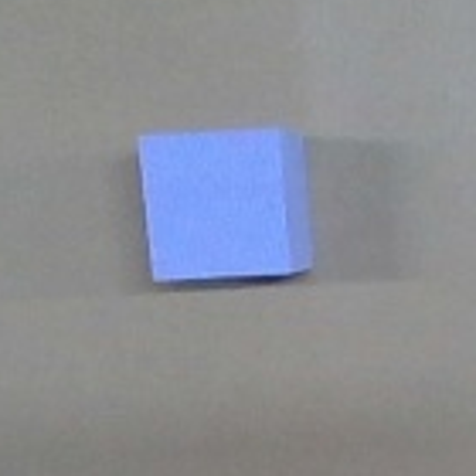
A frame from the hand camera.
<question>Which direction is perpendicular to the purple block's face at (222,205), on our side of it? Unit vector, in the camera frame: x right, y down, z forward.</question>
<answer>(-0.22, 0.05, -0.97)</answer>
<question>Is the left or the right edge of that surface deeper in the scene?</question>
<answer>the left edge</answer>
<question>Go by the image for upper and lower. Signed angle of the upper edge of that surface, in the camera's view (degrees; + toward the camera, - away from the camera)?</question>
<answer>1</answer>
